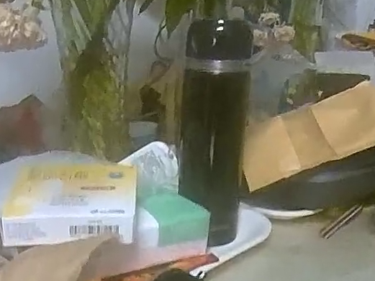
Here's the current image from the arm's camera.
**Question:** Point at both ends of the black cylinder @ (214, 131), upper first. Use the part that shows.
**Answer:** (214, 19) and (217, 246)

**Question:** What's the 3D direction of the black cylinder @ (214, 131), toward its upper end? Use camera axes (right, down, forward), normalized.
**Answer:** x=-0.05, y=-0.97, z=-0.25

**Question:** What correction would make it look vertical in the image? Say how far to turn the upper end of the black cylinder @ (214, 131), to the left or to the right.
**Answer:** turn it right by 1 deg

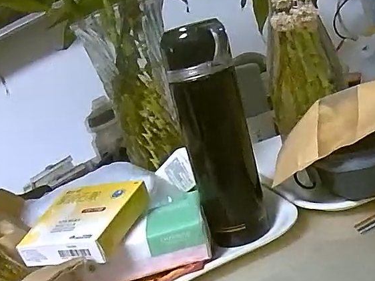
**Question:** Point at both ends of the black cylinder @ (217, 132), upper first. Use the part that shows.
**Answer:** (192, 23) and (245, 244)

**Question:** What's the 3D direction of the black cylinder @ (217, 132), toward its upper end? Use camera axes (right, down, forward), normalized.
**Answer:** x=-0.27, y=-0.93, z=-0.23

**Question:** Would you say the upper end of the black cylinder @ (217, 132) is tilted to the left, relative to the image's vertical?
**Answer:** yes

